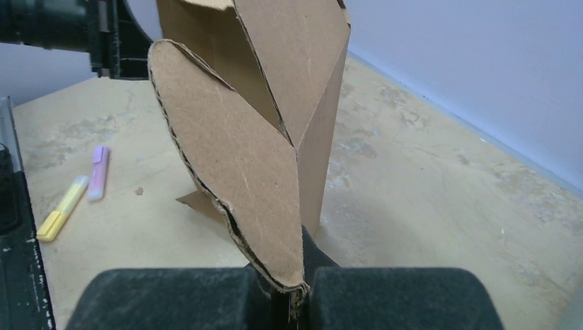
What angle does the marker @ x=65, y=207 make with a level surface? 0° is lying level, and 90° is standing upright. 5 degrees
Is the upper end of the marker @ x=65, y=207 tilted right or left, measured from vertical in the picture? right
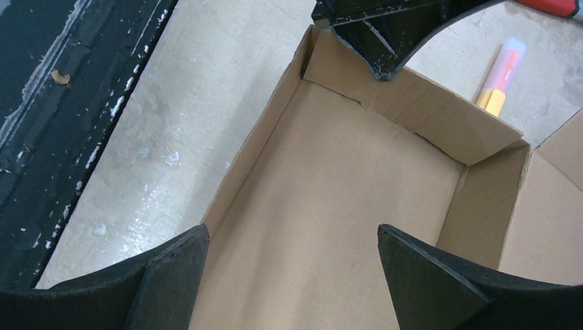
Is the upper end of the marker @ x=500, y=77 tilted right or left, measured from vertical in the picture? right
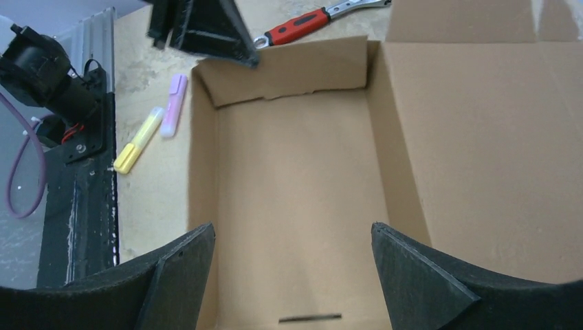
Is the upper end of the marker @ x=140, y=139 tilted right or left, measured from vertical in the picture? right
